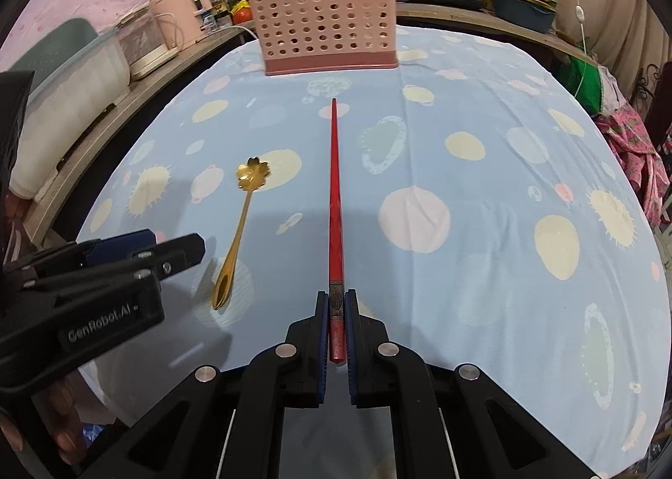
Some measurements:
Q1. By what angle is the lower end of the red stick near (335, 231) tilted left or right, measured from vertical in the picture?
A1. 1° right

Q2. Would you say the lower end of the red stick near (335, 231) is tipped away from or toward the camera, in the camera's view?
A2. toward

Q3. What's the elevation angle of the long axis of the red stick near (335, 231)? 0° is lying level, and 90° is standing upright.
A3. 6°

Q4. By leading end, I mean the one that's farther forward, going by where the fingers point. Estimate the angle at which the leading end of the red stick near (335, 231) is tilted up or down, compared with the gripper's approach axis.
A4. 38° up

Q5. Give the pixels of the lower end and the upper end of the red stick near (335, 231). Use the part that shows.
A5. (337, 363) and (333, 98)

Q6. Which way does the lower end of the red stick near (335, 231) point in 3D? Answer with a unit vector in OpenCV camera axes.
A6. [0.01, 0.80, -0.59]

